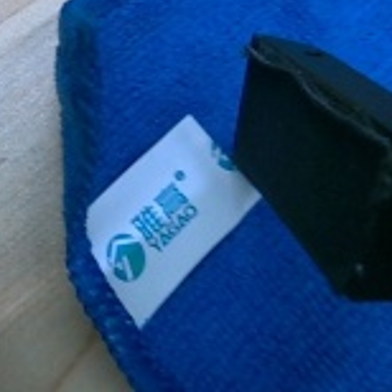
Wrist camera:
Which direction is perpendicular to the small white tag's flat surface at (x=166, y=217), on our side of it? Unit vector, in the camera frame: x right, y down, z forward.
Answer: [0.29, -0.26, -0.92]
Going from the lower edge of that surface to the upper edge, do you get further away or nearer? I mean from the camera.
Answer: Further away.
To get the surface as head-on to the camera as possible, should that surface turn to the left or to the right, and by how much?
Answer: Turn it 15° left.
